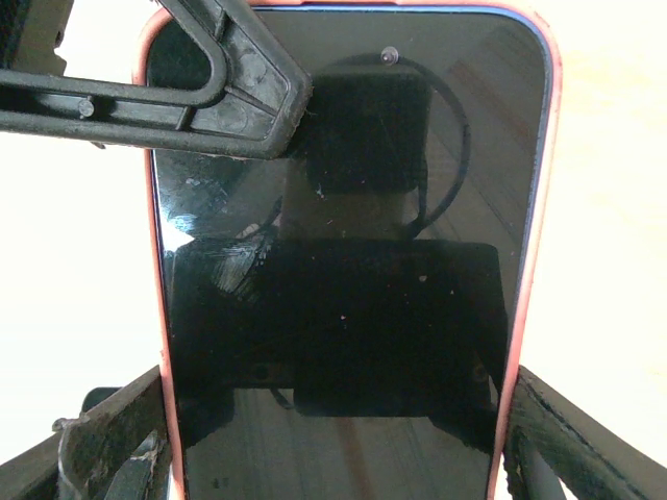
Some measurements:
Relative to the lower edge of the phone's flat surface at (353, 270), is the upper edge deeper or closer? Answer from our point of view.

Closer

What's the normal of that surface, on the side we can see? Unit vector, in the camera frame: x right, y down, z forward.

(-0.01, 0.24, -0.97)

